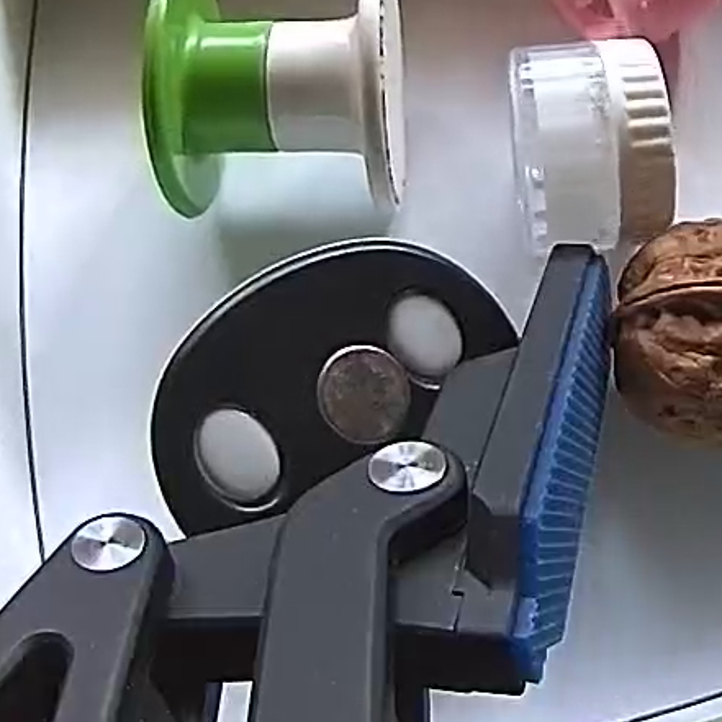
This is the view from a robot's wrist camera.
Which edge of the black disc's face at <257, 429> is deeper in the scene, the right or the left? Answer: left
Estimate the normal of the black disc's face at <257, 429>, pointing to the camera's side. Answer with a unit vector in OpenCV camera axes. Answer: x=-0.12, y=0.07, z=-0.99
